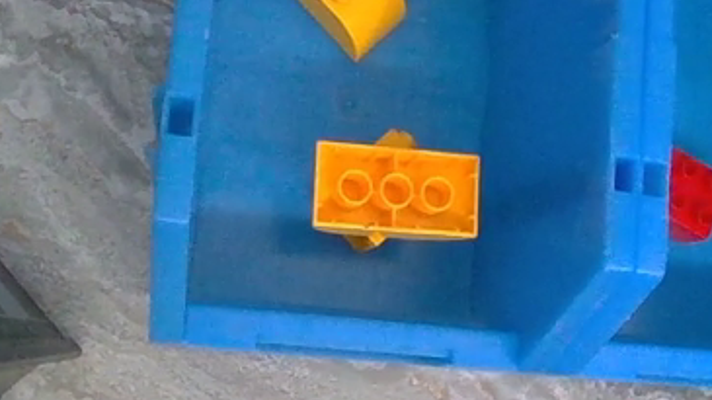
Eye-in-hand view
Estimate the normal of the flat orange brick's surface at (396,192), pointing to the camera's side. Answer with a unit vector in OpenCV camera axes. (0.23, -0.11, -0.97)
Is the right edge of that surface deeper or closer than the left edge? Deeper.
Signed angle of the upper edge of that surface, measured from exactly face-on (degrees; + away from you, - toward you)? 7
